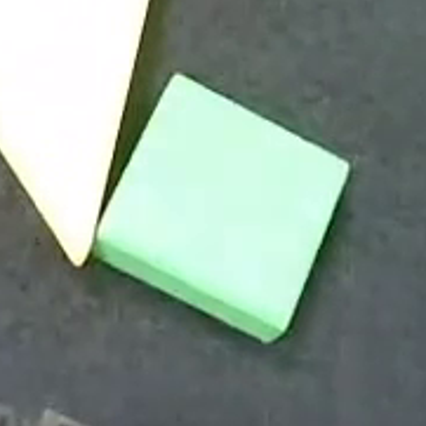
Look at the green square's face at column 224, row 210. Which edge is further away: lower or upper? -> upper
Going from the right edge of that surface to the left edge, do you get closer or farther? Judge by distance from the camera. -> closer
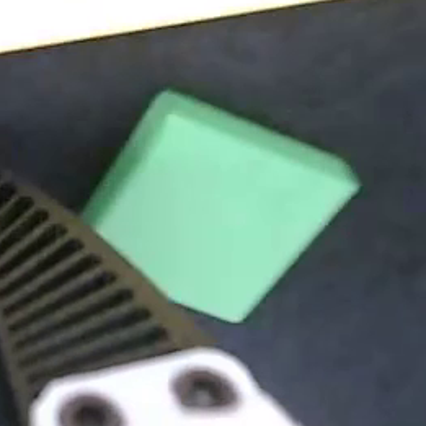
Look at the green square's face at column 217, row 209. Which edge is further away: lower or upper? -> lower
